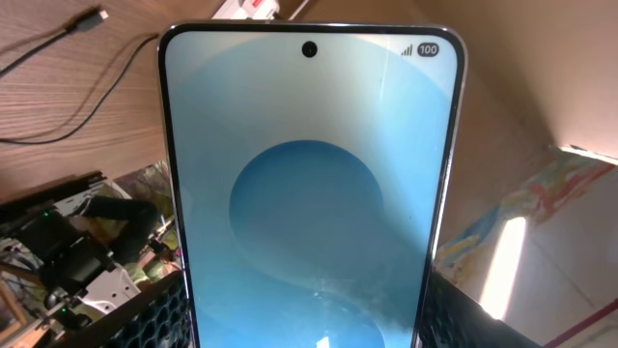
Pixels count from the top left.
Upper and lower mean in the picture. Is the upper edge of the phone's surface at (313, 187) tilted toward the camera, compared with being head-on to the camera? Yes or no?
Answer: Yes
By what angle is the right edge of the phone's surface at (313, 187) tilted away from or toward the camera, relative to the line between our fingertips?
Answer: 1° toward the camera
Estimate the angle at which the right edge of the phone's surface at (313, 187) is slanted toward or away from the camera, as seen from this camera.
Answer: 0°
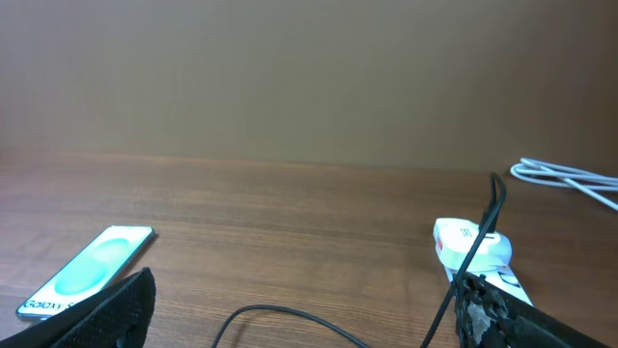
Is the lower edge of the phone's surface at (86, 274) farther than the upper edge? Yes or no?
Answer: No
